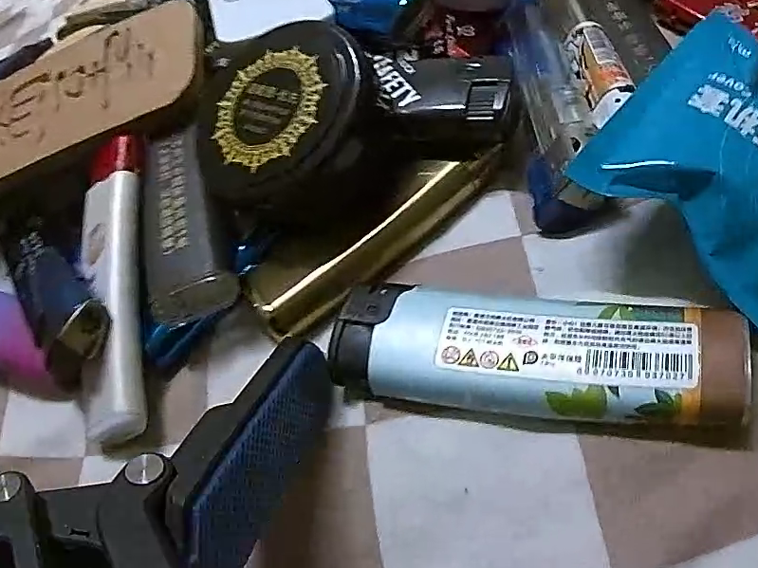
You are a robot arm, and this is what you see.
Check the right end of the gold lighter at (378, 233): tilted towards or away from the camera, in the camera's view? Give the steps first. Ends: right (501, 150); left (258, 318)
Axis, left to right (right, down, forward): [0.81, -0.58, 0.11]
Result: away
